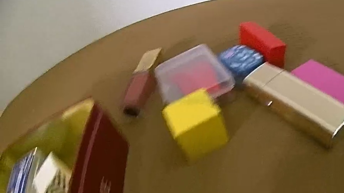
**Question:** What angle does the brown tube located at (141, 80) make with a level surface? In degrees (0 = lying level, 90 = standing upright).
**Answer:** 3 deg.

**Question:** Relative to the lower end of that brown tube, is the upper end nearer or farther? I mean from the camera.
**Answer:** Farther.

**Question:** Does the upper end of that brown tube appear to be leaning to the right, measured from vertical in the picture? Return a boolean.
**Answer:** True

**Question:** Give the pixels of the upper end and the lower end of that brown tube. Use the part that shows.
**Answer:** (155, 46) and (131, 115)

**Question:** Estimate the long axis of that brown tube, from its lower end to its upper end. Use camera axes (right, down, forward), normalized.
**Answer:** [0.12, -0.71, 0.69]

